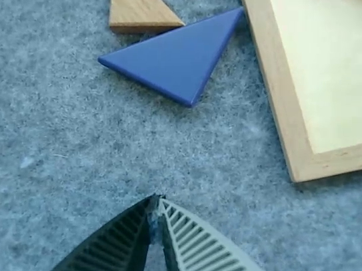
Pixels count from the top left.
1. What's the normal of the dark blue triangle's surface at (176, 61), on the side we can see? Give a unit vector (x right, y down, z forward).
[-0.06, -0.13, -0.99]
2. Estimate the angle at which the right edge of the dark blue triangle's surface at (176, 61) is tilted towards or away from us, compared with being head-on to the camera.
Towards us by 5 degrees.
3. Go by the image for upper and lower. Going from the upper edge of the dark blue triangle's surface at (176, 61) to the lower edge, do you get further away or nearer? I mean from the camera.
Nearer.
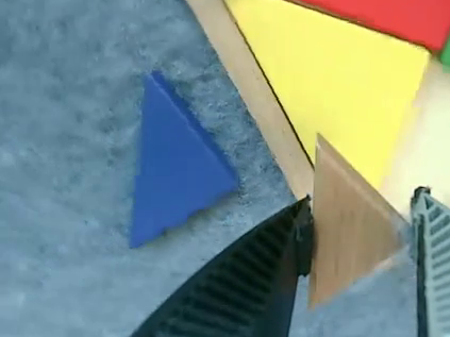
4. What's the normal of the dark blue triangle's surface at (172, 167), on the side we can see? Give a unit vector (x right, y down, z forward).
[-0.27, 0.32, -0.91]
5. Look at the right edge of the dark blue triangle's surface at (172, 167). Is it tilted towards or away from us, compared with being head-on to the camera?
Towards us.
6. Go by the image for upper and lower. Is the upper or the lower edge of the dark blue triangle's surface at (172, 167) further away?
The lower edge.
